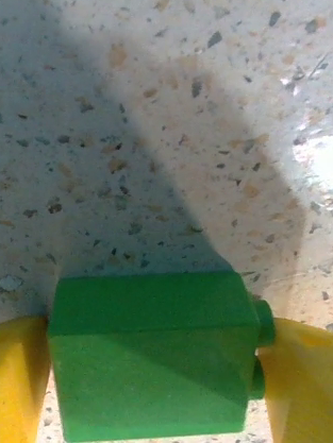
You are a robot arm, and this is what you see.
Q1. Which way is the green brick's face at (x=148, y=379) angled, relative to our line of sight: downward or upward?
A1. down

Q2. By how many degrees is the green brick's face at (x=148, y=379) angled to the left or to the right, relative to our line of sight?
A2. right by 6°

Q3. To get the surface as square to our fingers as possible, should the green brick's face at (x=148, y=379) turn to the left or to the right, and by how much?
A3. turn it left by 5°

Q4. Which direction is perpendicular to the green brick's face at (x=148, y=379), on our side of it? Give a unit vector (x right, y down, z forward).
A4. (0.11, 0.50, -0.86)

